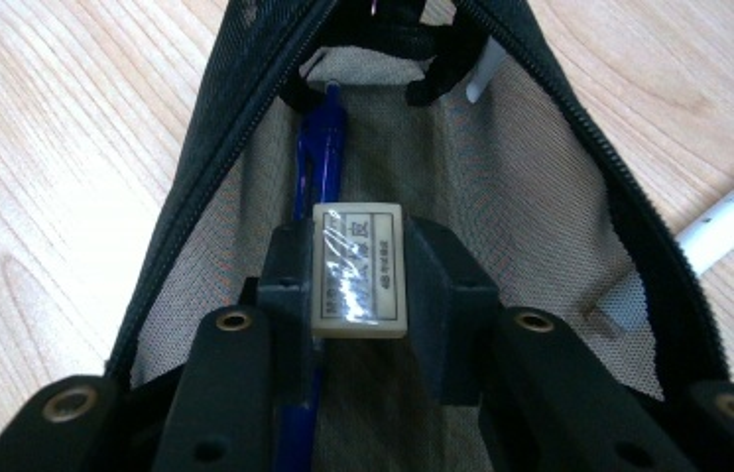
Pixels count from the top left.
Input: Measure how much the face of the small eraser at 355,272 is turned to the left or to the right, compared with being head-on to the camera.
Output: right by 4°
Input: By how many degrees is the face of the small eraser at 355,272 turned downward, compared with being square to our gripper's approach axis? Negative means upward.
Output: -41
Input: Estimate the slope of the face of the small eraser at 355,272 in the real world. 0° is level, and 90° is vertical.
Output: 12°
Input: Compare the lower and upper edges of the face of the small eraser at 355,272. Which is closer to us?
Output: lower
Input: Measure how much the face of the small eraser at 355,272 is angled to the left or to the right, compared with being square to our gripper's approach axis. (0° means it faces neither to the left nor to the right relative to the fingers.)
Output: left by 2°
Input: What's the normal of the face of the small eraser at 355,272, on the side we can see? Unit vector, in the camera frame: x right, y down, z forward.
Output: [0.09, -0.39, -0.92]
